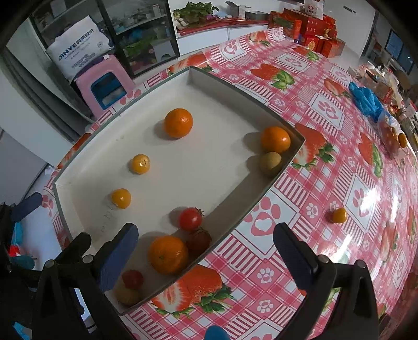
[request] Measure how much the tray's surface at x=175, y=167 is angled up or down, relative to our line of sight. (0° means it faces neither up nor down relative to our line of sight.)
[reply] up by 24 degrees
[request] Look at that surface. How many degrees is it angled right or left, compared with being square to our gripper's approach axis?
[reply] left by 5 degrees
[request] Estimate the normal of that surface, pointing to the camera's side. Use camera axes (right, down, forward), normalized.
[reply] (-0.04, -0.39, -0.92)
